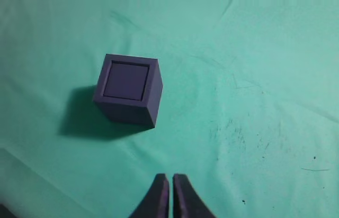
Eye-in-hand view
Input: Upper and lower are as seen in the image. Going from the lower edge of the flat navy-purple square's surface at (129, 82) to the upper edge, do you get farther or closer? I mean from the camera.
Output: farther
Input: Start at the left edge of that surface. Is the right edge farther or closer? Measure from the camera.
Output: closer
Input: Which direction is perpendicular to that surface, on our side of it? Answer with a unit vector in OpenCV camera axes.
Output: (-0.10, -0.44, -0.89)
